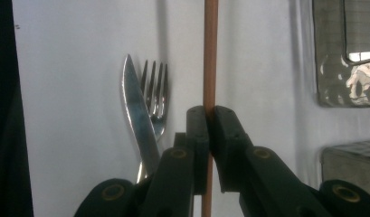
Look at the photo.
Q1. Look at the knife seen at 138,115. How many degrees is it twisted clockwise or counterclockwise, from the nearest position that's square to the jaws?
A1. 15 degrees counterclockwise

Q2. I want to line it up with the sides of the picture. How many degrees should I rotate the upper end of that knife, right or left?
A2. turn it 15 degrees right

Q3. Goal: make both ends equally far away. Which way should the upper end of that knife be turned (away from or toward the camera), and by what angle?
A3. turn it 2 degrees away from the camera

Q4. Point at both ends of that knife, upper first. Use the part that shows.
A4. 122,55 and 155,173

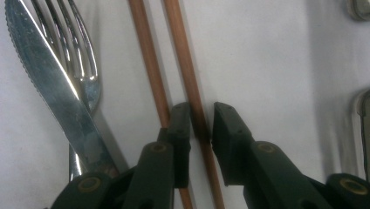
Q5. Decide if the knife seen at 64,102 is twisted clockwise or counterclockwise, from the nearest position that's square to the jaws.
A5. counterclockwise

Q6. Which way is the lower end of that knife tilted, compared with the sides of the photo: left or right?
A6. right

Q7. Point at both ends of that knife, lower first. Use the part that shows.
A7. 109,180 and 4,0

